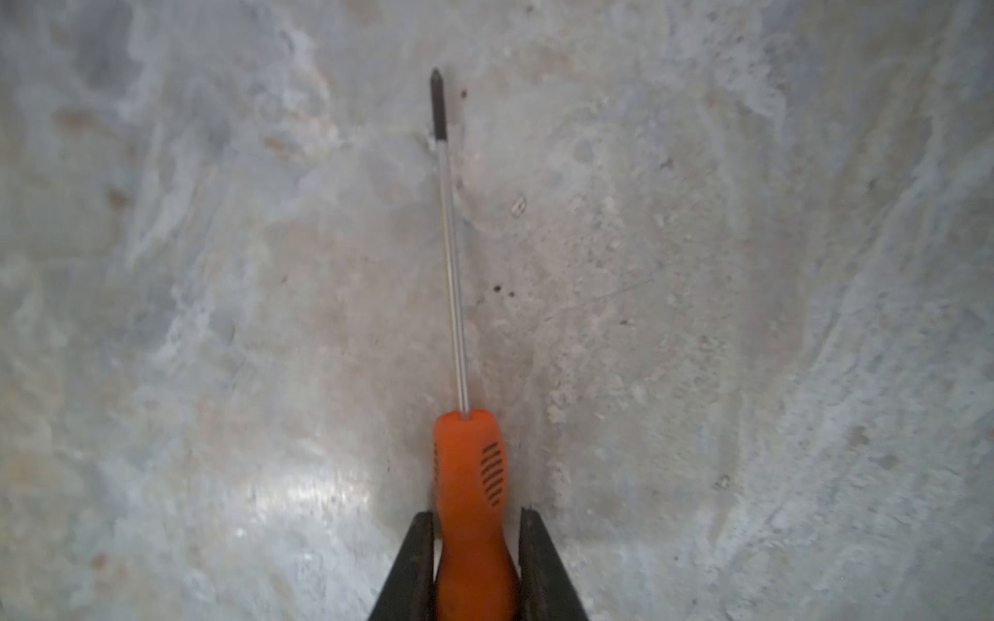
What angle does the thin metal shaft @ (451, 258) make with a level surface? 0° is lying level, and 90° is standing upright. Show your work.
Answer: Ends: upper (435, 69); lower (464, 419)
Axis, lower to upper (right, down, forward): x=-0.07, y=-0.99, z=-0.10
Up: x=0.08, y=0.13, z=-0.99
Result: 2 degrees
